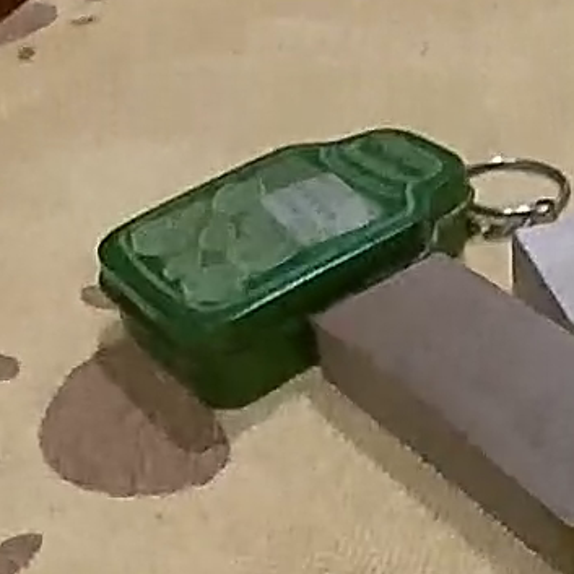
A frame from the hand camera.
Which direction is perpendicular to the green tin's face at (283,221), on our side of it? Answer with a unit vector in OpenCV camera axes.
(-0.14, -0.78, -0.61)
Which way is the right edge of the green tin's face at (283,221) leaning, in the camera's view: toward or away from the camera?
Toward.
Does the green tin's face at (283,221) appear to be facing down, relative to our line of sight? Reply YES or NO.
NO
